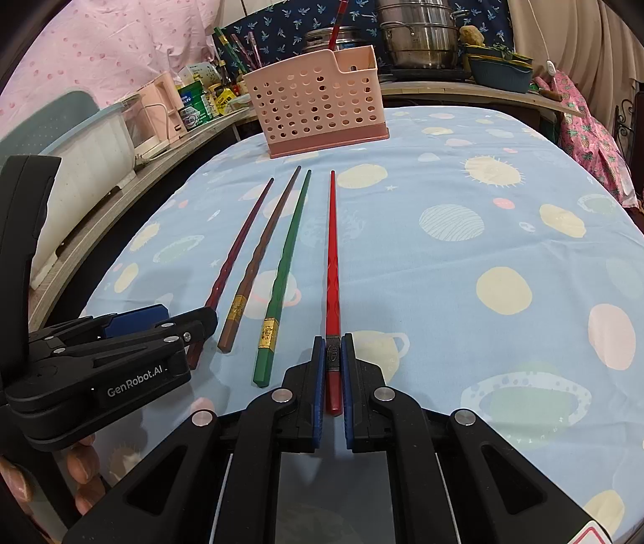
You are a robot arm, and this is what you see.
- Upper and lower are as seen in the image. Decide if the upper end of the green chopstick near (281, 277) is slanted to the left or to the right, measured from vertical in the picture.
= To the right
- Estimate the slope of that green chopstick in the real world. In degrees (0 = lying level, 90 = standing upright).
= 1°
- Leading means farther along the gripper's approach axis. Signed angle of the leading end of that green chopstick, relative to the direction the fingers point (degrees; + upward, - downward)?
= 33
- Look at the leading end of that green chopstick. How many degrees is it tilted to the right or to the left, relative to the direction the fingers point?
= 2° to the right
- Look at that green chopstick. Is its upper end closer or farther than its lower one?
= Farther
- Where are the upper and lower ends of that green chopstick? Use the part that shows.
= (310, 170) and (259, 387)
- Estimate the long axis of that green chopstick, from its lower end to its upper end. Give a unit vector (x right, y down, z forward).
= [0.07, -0.71, 0.70]
